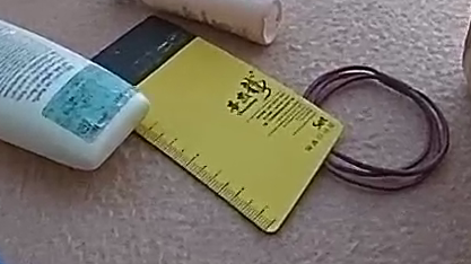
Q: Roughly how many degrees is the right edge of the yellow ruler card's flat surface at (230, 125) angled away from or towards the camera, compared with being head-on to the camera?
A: 5° towards
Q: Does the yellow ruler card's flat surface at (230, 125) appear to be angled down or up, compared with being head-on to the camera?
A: up
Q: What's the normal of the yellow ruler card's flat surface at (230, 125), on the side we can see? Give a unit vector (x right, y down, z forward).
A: x=-0.06, y=-0.61, z=-0.79
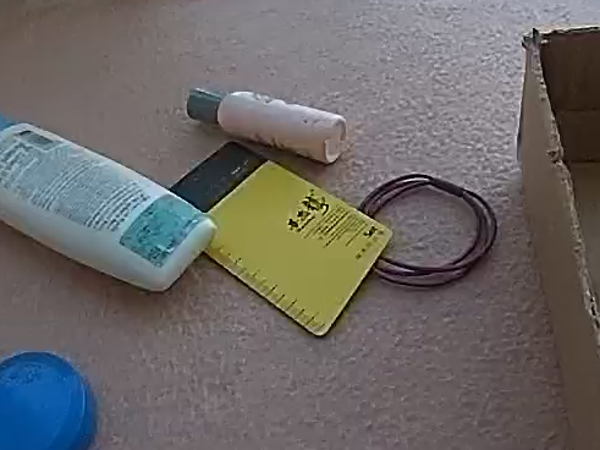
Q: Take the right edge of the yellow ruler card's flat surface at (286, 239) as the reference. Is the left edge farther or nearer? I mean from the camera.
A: farther
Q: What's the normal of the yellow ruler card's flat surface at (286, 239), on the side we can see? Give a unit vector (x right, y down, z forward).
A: x=-0.19, y=-0.61, z=-0.77
